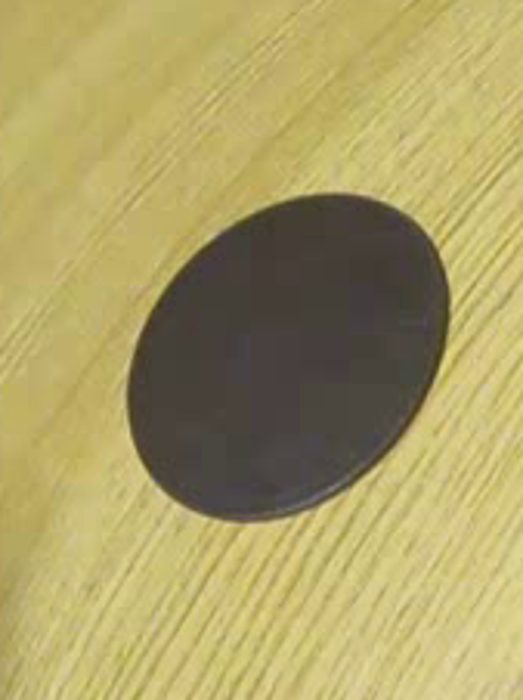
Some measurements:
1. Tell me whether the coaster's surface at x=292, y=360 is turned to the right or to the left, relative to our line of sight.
left
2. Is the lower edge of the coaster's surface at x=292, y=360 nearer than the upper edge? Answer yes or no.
yes
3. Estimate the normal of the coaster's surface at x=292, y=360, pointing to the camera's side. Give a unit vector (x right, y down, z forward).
x=-0.55, y=-0.45, z=-0.71
